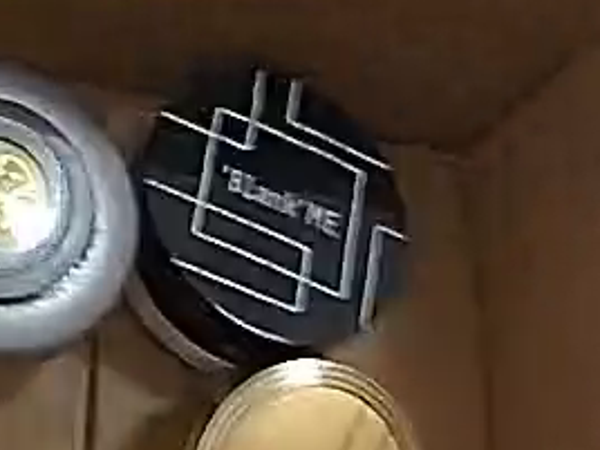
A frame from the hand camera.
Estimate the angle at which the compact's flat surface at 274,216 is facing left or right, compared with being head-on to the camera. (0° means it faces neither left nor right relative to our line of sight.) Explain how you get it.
Normal (right, down, forward): [0.46, -0.39, -0.80]
Result: 29 degrees right.
